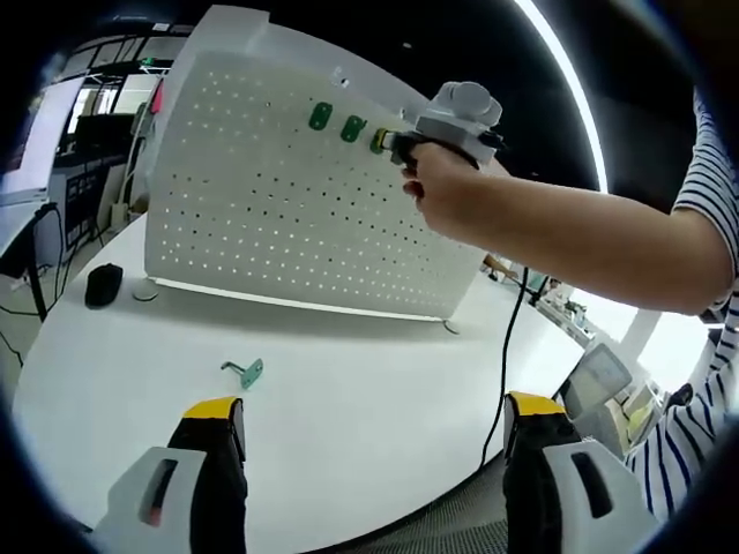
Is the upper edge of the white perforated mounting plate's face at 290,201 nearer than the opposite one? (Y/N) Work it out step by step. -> Normal (right, down, forward): [0.40, 0.48, -0.78]
Result: Y
